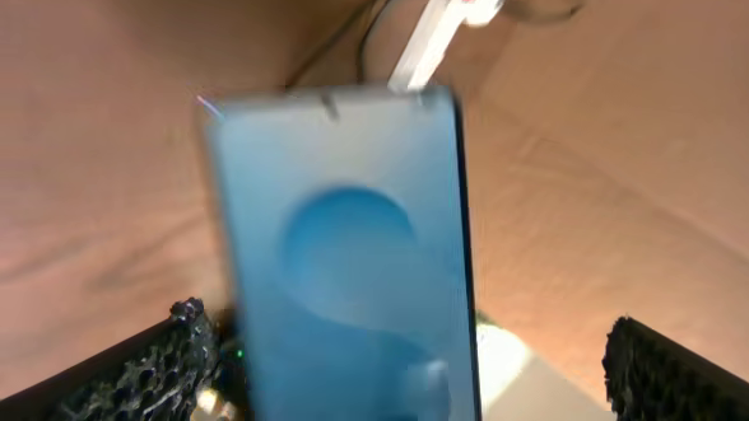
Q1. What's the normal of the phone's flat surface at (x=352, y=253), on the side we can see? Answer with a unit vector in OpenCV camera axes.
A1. x=0.04, y=0.23, z=-0.97

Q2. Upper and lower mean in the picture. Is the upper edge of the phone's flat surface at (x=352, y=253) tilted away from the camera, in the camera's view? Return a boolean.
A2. False

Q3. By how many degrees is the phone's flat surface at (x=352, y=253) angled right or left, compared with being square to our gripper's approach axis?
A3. 8° right

